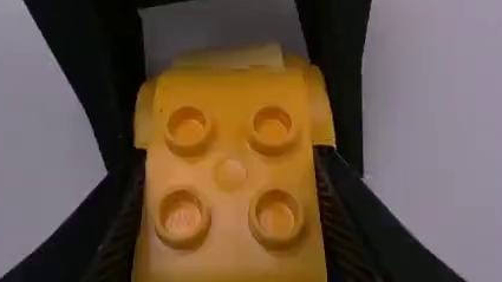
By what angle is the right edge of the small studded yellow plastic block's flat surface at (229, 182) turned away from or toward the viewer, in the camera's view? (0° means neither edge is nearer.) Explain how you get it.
Normal (right, down, forward): [0.00, -0.35, -0.94]
Result: 2 degrees toward the viewer
